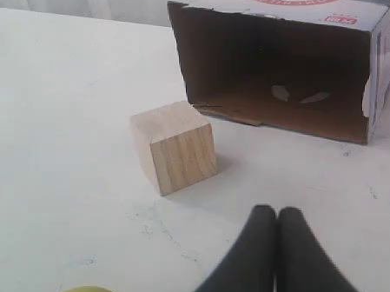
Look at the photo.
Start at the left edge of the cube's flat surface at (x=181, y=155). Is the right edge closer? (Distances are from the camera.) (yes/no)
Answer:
No
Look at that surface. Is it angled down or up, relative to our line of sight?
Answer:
Down
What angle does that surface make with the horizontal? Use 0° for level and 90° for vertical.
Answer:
89°
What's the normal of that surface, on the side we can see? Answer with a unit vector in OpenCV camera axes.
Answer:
(0.44, 0.46, -0.77)
